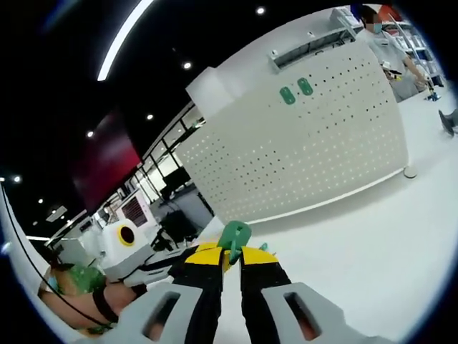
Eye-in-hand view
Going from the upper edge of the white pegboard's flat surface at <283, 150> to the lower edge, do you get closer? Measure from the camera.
No
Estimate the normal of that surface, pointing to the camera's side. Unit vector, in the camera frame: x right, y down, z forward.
[-0.41, 0.41, -0.81]
